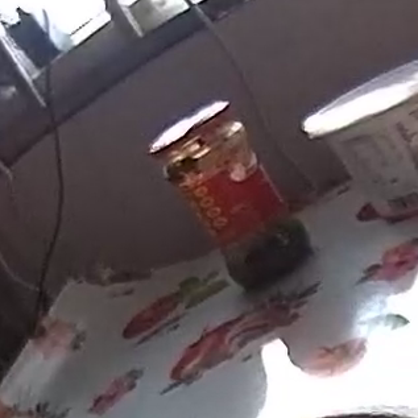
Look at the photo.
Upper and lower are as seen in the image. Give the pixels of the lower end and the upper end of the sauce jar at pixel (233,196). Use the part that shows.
(280,278) and (188,115)
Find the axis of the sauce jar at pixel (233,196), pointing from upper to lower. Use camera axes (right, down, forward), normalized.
[0.50, 0.84, 0.20]
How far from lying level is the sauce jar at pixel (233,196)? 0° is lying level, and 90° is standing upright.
87°
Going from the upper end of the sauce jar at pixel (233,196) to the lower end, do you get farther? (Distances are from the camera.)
yes
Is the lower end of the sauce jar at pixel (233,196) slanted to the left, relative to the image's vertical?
no
